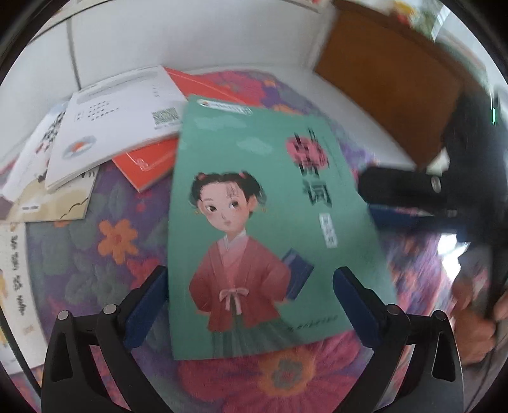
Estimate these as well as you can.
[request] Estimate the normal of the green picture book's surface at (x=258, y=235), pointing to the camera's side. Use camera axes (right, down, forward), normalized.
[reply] [0.23, -0.47, -0.85]
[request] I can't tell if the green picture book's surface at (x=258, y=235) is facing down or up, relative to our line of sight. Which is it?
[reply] Up
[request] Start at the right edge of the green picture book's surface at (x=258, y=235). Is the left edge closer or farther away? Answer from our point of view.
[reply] Closer
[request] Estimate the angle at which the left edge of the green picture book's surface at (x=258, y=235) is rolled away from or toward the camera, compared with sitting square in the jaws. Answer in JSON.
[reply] {"direction": "toward", "degrees": 12}
